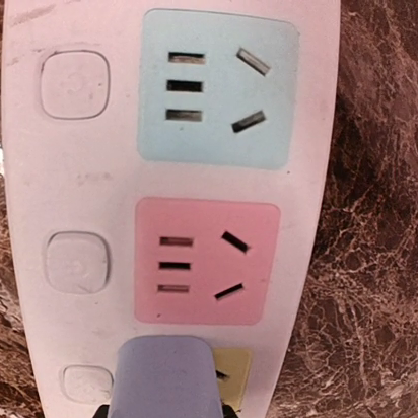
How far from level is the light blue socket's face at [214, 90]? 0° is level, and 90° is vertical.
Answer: 1°
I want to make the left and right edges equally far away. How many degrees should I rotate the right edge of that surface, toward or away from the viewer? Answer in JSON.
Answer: {"turn": "toward", "degrees": 9}
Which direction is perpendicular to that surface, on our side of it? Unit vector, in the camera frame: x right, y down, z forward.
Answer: (0.13, 0.29, -0.95)
